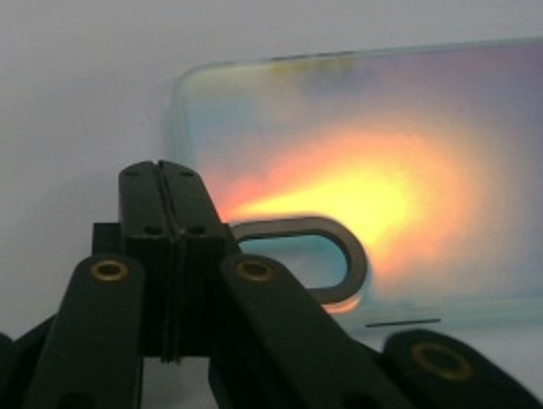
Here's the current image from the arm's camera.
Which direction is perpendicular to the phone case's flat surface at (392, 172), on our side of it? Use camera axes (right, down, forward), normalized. [0.22, -0.40, -0.89]
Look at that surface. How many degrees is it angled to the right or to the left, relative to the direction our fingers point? to the left by 8°
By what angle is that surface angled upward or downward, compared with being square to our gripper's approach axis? upward by 45°
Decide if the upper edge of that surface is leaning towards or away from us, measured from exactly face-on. away from us
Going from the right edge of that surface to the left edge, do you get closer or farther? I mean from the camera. closer
